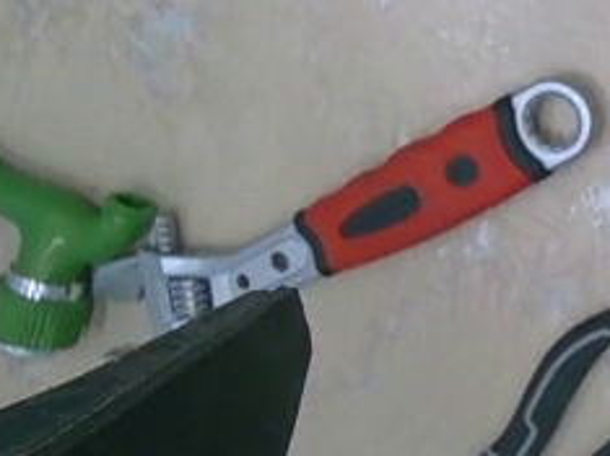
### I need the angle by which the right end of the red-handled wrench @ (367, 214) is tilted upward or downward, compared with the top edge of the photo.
Up by 24 deg.

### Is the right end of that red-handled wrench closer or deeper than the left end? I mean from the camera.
Closer.

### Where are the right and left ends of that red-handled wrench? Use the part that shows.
(593, 113) and (112, 326)

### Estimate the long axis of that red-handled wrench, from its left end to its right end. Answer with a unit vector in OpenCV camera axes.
[0.71, -0.33, -0.63]

